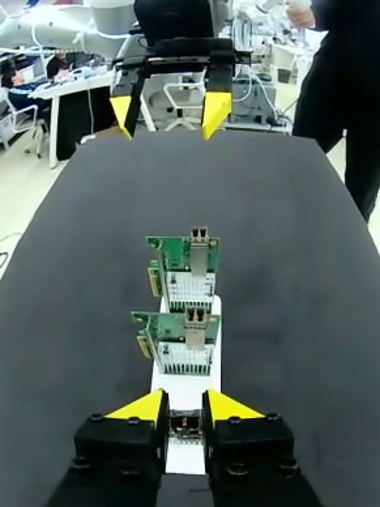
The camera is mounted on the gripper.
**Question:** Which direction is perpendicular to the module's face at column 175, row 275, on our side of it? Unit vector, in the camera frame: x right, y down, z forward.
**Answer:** x=-0.06, y=0.72, z=-0.70

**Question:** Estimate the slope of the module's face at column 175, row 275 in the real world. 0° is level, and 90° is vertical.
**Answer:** 87°.

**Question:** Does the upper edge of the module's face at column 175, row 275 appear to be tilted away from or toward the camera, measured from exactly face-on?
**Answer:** Toward the camera.

